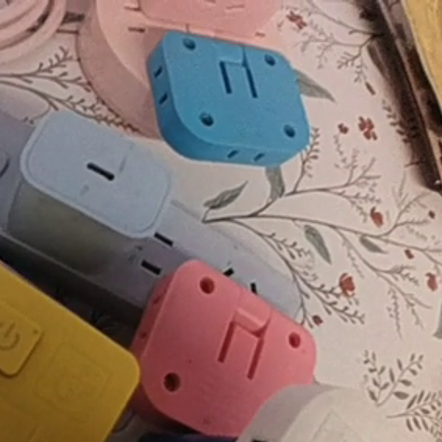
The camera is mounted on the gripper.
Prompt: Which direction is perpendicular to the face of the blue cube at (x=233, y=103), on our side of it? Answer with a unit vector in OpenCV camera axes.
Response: [0.50, -0.33, -0.80]

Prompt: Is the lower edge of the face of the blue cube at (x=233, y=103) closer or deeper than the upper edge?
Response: closer

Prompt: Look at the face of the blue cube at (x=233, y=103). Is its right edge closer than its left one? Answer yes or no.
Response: no

